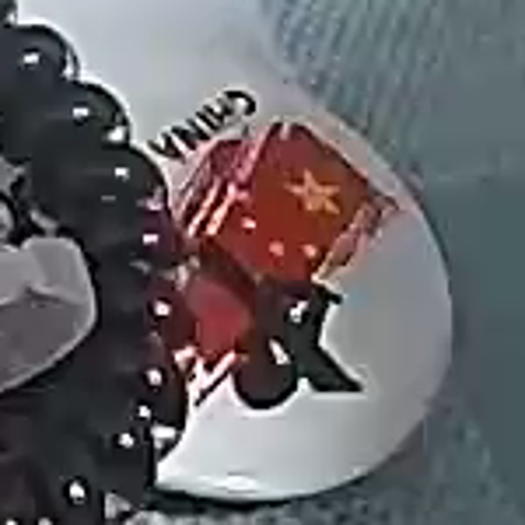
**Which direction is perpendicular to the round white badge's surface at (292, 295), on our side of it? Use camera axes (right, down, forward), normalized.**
(0.36, -0.61, -0.71)

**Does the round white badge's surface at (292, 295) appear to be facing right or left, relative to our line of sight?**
right

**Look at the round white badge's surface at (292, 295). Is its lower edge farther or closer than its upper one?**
closer

